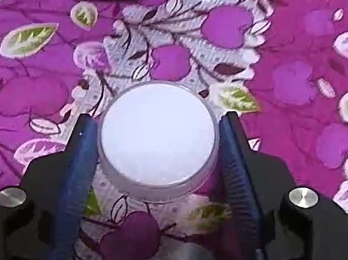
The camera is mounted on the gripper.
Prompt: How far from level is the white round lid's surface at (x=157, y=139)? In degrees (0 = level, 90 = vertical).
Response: 3 deg

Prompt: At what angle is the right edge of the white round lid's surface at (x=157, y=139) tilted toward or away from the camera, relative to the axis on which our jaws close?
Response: 1 deg toward

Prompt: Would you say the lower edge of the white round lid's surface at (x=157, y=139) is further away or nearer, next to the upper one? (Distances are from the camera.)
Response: nearer

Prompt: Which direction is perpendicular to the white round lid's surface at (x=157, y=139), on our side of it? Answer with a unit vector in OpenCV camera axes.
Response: x=0.03, y=-0.39, z=-0.92

